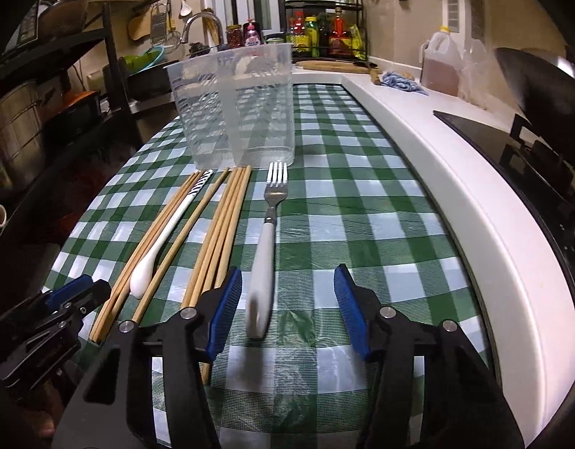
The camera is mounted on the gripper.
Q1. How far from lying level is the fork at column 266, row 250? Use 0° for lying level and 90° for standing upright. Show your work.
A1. Ends: upper column 280, row 162; lower column 253, row 338
Axis, lower to upper (right, down, forward): [0.05, -0.69, 0.72]
Up: [-0.06, -0.68, -0.73]
Result: 3 deg.

